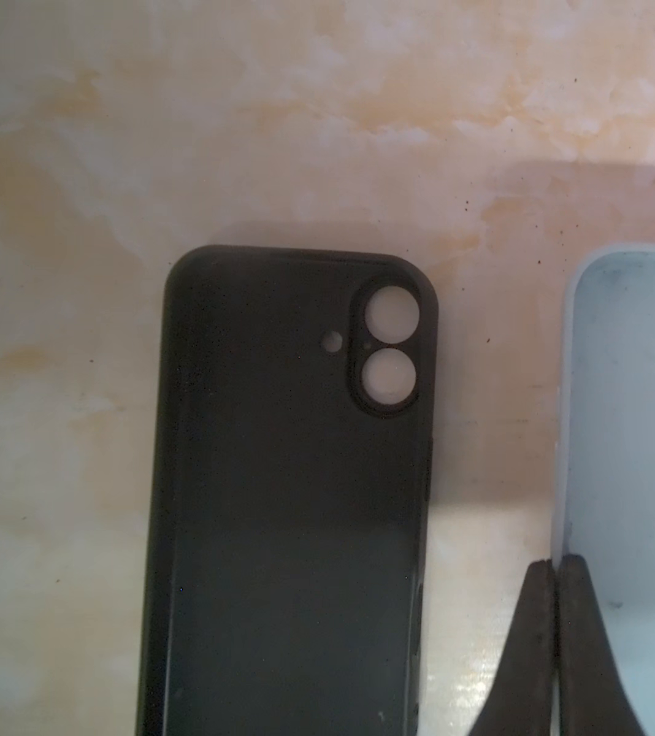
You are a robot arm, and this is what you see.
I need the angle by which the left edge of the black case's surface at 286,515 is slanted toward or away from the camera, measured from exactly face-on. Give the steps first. Normal (right, down, forward): [-0.39, 0.03, -0.92]
Result: away from the camera by 27°
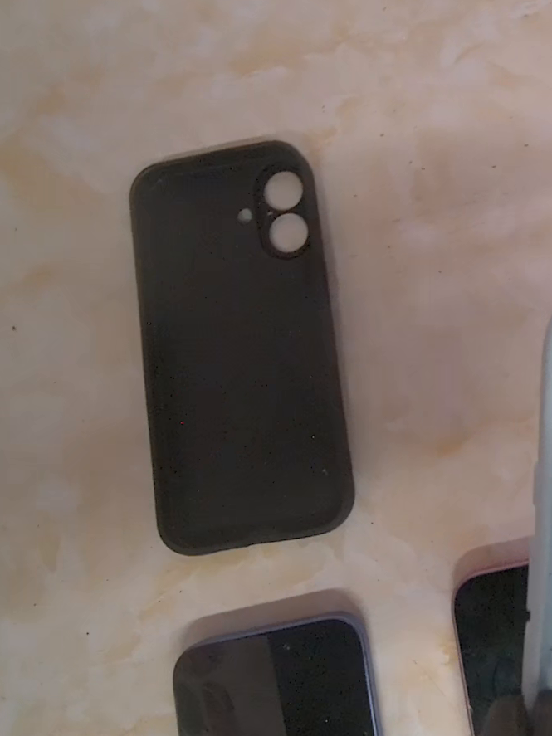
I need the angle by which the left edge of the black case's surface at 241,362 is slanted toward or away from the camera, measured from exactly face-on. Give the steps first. Normal (right, down, forward): [-0.36, -0.19, -0.92]
Result: away from the camera by 24°
